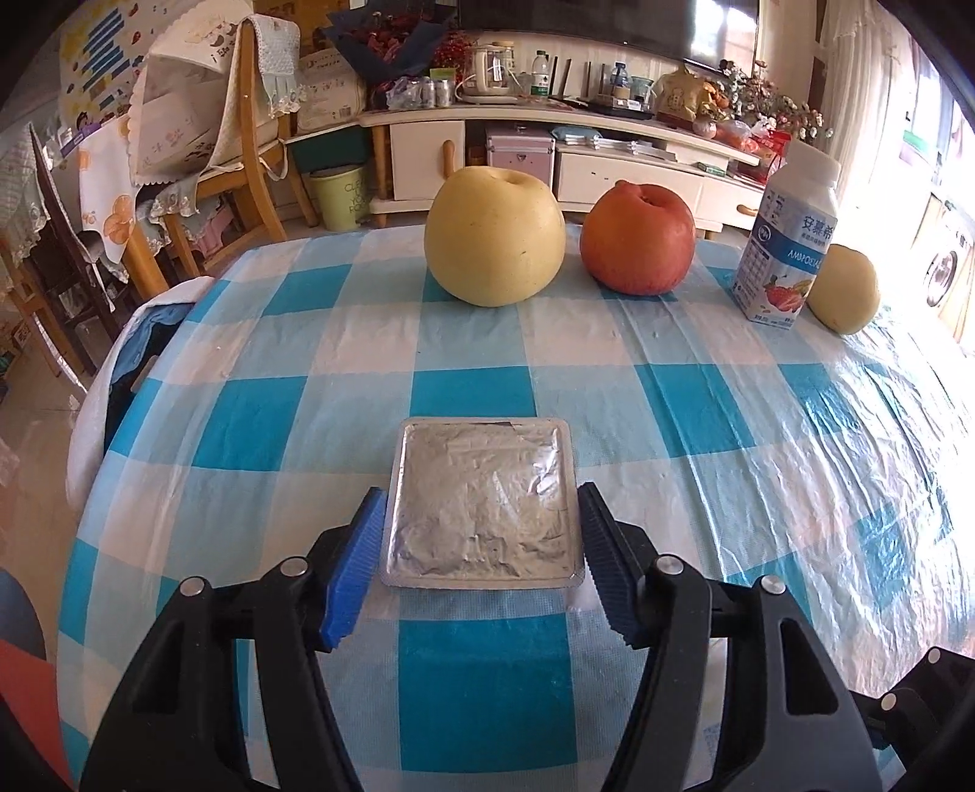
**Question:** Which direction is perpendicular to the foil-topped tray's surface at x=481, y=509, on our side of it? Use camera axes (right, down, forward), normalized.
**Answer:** (0.00, -0.61, -0.79)

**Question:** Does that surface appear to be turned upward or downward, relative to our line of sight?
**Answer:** Up

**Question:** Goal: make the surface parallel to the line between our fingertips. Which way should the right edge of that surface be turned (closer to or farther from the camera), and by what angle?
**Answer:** Turn it 1° farther from the camera

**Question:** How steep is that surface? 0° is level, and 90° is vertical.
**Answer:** 2°

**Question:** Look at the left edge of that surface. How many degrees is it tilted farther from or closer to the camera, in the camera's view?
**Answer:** 1° farther

